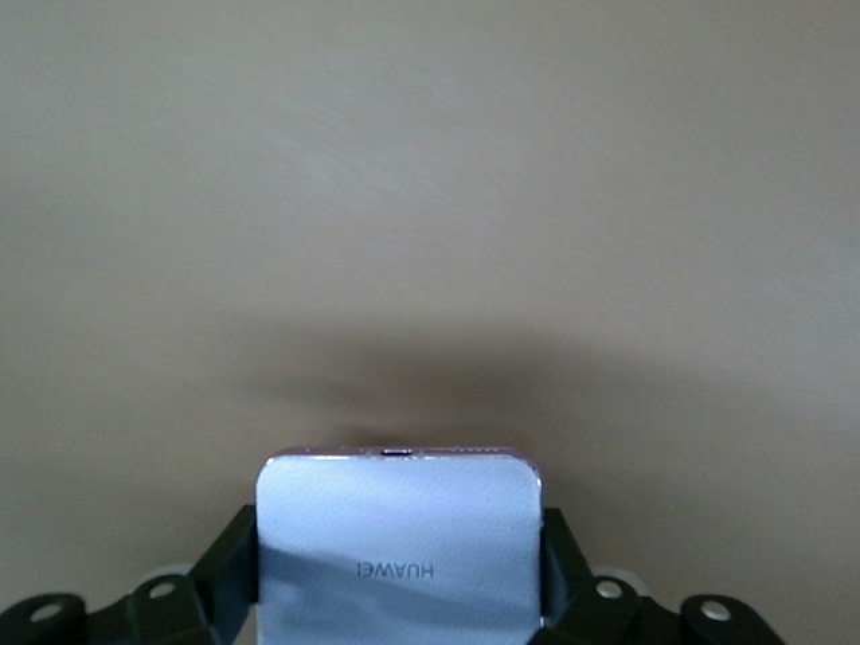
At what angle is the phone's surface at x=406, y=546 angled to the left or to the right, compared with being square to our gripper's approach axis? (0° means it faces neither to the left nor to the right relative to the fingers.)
left by 2 degrees

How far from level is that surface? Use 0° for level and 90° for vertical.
11 degrees

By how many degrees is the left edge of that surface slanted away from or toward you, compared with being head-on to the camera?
away by 5 degrees

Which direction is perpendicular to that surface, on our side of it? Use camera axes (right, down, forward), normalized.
x=-0.04, y=-0.07, z=-1.00

